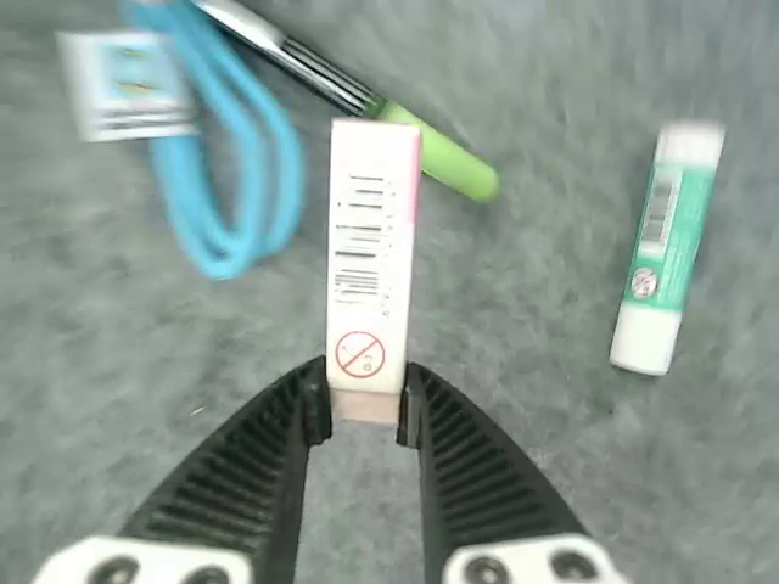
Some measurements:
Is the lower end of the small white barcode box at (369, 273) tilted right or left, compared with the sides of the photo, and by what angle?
left by 3°
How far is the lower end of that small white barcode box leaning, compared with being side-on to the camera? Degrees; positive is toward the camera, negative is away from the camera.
-15
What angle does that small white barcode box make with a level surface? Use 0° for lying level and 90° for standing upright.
9°
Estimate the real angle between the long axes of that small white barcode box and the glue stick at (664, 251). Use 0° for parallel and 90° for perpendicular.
8°
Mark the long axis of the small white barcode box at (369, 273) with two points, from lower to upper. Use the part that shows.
(362, 422) and (376, 121)
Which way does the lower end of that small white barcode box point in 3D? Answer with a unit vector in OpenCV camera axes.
[-0.05, 0.96, 0.28]
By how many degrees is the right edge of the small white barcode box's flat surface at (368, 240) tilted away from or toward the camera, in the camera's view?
toward the camera by 4°
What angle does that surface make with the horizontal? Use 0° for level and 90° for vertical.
10°
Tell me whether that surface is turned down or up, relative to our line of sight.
down
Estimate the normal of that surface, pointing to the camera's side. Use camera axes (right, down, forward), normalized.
[-0.03, 0.26, -0.97]
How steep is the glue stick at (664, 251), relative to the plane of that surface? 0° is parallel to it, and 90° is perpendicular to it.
5°
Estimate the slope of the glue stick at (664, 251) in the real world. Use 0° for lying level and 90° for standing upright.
3°
